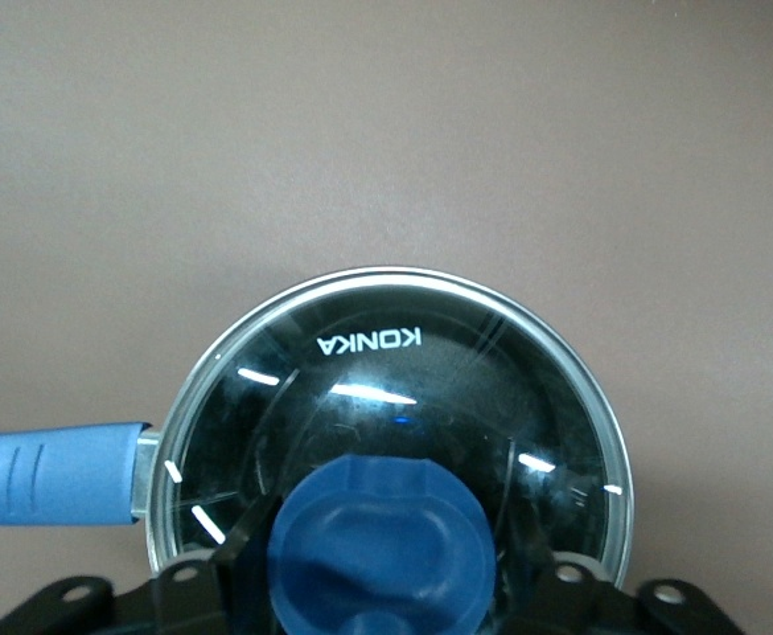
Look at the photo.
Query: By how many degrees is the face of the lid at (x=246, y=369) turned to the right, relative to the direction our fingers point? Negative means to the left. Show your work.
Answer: Normal (right, down, forward): (-0.11, 0.03, -0.99)
Fingers: (0.08, -0.08, 0.99)
Result: -1
